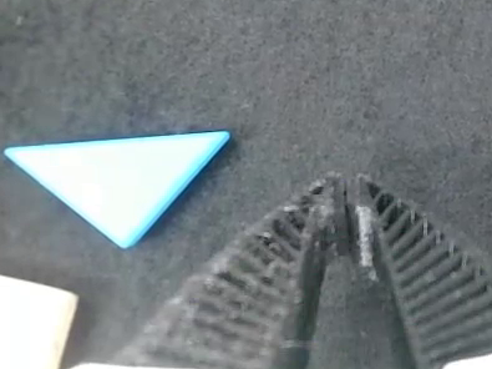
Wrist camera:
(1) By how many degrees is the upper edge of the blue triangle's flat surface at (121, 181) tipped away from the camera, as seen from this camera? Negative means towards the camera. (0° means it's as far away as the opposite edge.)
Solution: 0
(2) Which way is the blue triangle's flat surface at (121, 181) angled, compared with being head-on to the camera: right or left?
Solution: Left
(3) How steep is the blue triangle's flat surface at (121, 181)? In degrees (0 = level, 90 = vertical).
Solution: 1 degree
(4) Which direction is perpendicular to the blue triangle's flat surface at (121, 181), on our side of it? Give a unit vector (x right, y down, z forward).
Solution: (-0.09, 0.01, -1.00)
